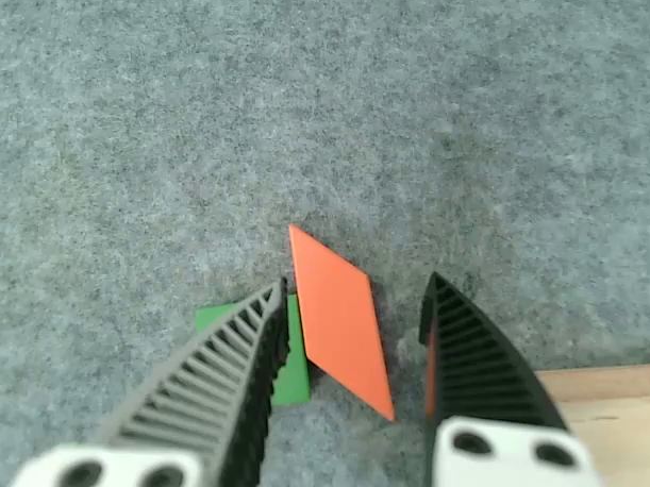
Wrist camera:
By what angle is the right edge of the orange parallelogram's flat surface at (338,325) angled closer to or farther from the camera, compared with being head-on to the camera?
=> 4° closer
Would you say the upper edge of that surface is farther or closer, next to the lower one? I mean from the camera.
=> Farther
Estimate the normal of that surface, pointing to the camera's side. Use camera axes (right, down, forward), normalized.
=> (-0.10, -0.31, -0.95)
